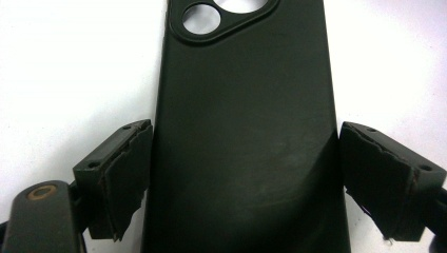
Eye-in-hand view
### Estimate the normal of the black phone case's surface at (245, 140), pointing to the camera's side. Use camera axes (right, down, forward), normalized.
(0.00, -0.22, -0.97)

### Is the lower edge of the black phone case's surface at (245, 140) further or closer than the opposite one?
Closer.

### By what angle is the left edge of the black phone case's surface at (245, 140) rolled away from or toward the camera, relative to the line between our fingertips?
0°.

